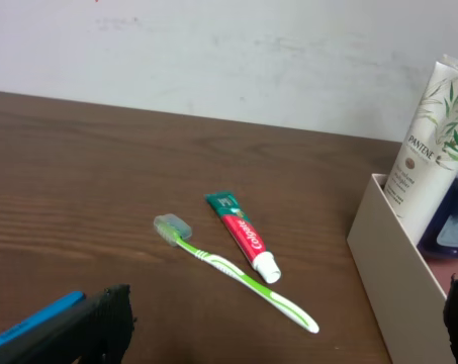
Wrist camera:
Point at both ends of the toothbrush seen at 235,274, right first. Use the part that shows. 319,328 and 153,220
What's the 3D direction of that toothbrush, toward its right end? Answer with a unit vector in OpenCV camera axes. (0.77, 0.41, -0.49)
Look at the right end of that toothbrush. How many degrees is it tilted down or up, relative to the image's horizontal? 33 degrees down
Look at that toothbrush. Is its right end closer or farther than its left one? Closer
